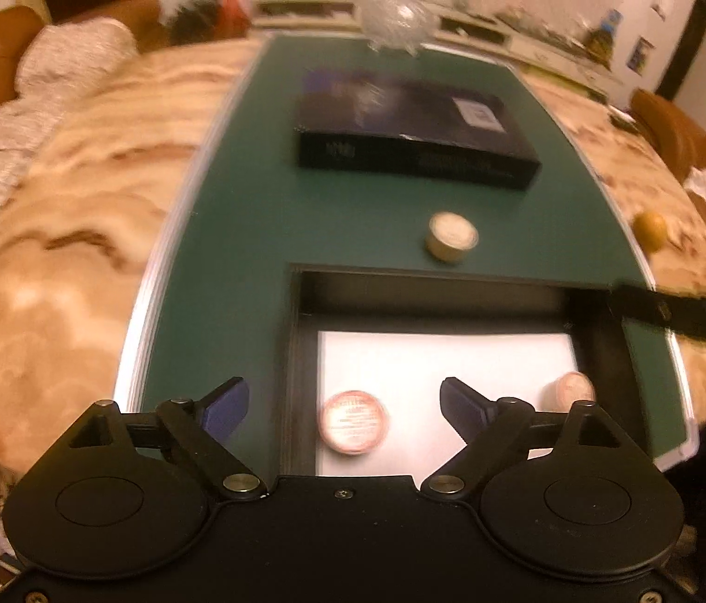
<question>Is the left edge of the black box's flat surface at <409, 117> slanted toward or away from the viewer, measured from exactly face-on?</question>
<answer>toward</answer>
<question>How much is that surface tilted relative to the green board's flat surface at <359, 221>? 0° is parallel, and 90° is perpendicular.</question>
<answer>1°</answer>
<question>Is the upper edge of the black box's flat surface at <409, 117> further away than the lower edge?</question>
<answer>yes</answer>
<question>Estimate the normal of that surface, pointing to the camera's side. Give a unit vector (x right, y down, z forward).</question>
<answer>(0.11, -0.48, -0.87)</answer>
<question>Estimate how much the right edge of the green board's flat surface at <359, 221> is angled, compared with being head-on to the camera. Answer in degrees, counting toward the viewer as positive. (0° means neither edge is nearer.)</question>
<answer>-9</answer>
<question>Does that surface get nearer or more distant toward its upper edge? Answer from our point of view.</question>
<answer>more distant</answer>
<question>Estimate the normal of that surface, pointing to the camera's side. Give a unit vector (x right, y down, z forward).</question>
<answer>(0.11, -0.49, -0.87)</answer>
